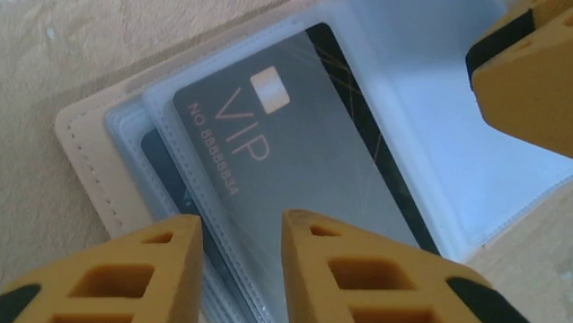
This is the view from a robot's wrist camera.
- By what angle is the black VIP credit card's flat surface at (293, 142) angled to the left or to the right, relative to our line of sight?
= to the right by 30°
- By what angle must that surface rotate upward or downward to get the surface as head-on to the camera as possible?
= turn it downward by 2°
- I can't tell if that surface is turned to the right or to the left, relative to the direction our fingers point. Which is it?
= to the right
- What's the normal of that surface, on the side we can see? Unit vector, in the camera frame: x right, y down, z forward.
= (0.48, 0.00, -0.88)
